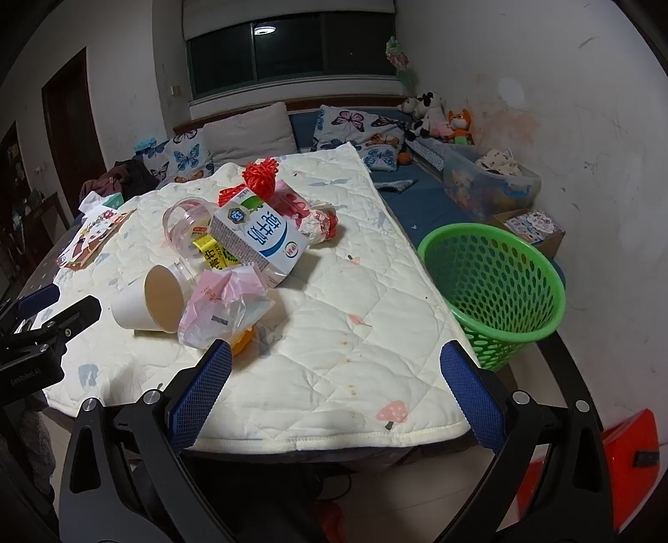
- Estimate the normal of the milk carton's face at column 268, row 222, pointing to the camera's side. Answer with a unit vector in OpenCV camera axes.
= x=0.56, y=-0.39, z=-0.73
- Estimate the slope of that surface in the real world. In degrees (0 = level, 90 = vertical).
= 42°
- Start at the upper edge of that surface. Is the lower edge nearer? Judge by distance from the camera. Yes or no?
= yes
